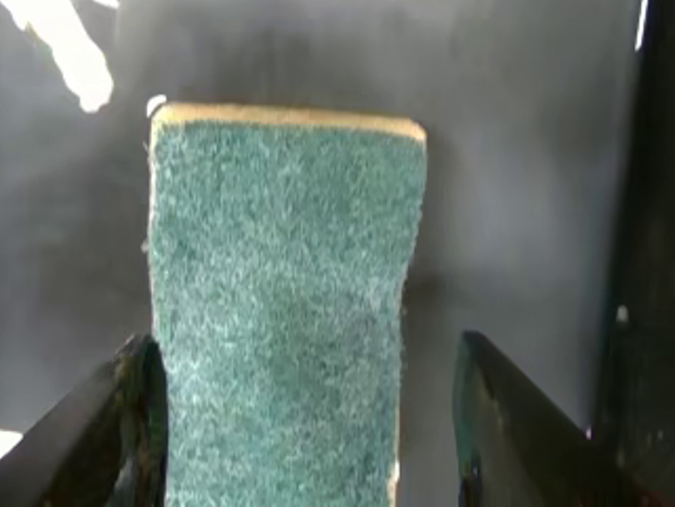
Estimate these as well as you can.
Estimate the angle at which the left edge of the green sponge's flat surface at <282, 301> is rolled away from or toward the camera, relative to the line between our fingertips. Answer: Toward by 2 degrees.
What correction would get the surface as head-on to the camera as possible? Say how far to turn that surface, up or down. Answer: Turn it up by 21 degrees.
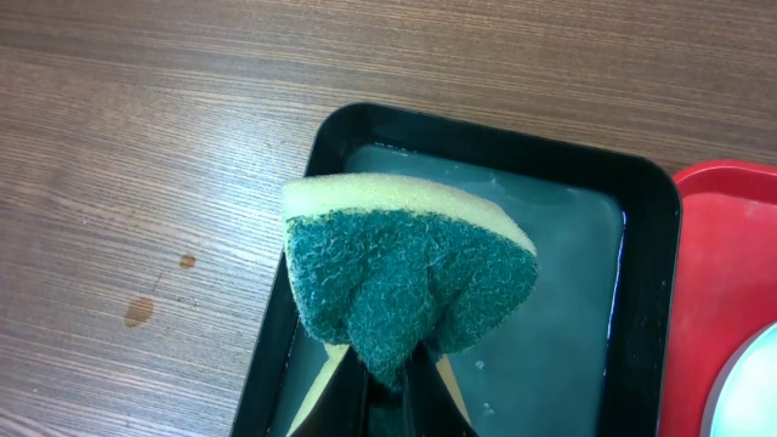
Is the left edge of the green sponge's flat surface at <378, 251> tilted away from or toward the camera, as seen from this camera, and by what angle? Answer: Toward by 6 degrees.
